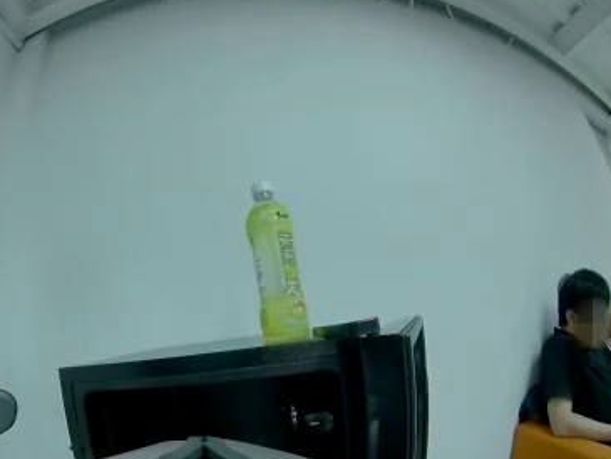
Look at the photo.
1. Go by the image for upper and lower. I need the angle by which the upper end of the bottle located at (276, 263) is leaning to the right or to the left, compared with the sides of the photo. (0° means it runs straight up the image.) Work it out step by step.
Ends: upper (261, 183); lower (287, 342)
Result: left by 9 degrees
